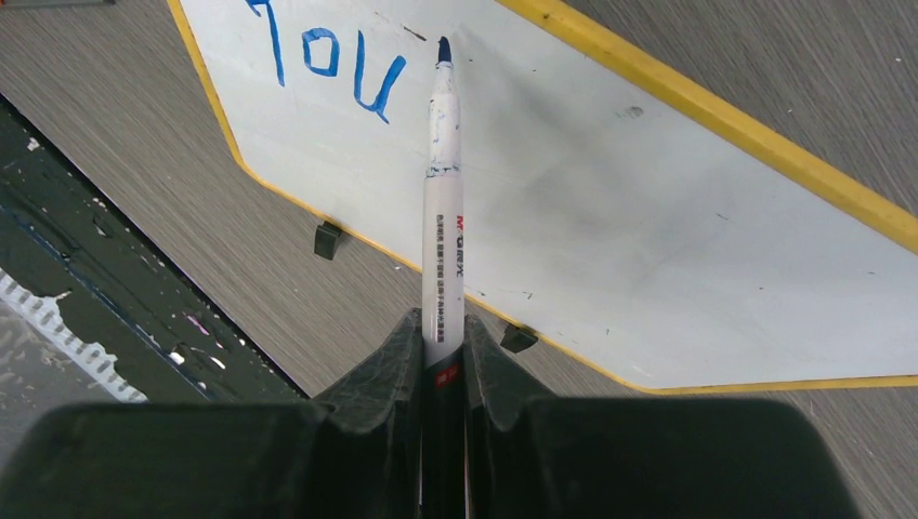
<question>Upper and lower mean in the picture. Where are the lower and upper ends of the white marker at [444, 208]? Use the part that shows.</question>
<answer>[443, 366] and [445, 38]</answer>
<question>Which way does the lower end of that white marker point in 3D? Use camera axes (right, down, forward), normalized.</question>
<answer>[0.00, 1.00, -0.05]</answer>
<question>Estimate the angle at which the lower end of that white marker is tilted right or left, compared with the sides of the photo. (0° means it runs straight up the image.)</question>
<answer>0°</answer>
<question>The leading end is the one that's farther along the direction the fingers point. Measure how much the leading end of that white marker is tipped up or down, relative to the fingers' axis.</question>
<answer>Up by 38°</answer>
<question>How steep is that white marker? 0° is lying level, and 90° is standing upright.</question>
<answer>21°</answer>
